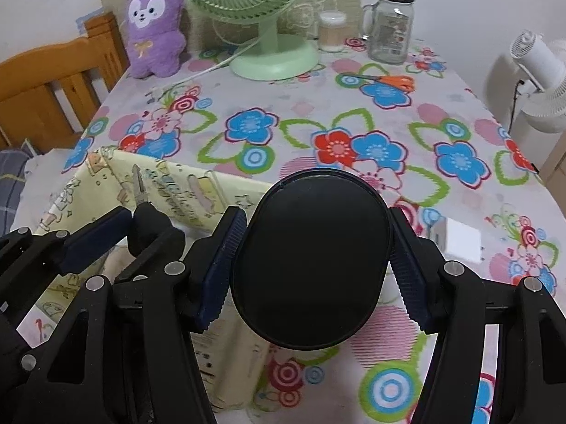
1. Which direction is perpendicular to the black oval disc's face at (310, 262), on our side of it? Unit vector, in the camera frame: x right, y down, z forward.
(-0.14, -0.38, -0.92)
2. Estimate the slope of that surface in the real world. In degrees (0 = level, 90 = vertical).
11 degrees.
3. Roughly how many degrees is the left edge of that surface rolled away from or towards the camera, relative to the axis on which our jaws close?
3 degrees away.
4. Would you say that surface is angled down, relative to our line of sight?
No.
